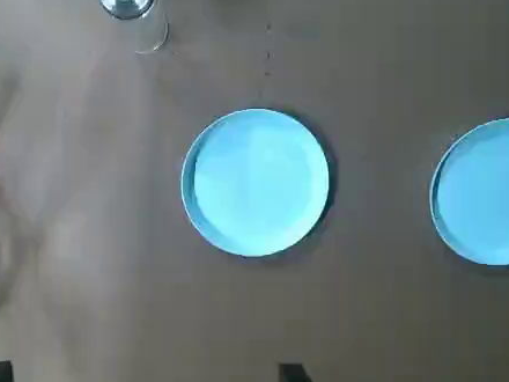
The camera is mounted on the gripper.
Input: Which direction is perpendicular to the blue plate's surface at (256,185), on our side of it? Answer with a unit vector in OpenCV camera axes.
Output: (0.14, 0.11, -0.98)
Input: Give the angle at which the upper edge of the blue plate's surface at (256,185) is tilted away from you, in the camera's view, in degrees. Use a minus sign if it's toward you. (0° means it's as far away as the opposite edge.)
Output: -6
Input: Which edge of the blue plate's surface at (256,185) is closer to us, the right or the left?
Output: left
